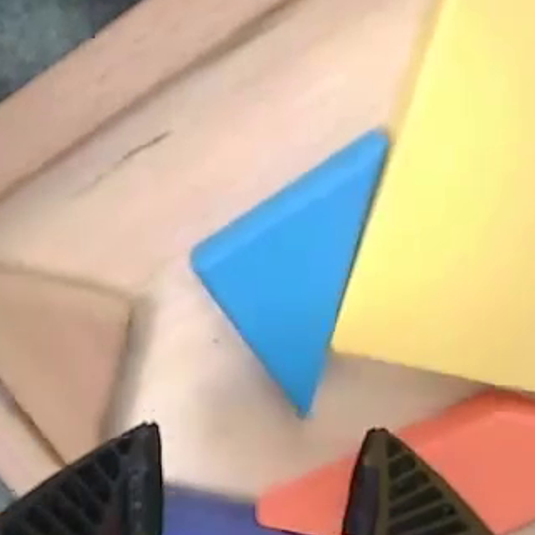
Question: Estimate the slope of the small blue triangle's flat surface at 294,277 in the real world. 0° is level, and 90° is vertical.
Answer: 3 degrees

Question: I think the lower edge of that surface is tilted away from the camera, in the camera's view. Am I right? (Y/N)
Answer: Y

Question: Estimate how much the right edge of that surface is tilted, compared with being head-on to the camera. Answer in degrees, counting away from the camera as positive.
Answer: 5

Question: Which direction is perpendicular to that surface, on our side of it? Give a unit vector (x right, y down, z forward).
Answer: (0.06, 0.37, -0.93)

